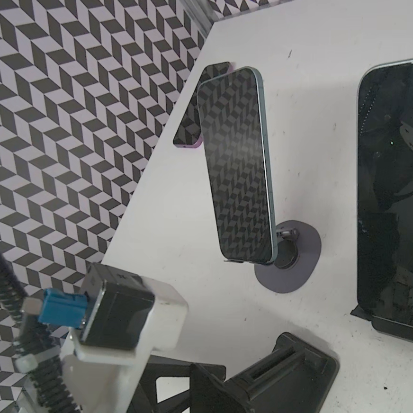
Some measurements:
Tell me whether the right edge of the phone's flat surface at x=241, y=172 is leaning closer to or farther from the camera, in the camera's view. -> closer
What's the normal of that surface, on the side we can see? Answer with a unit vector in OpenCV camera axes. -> (-0.71, 0.15, -0.69)
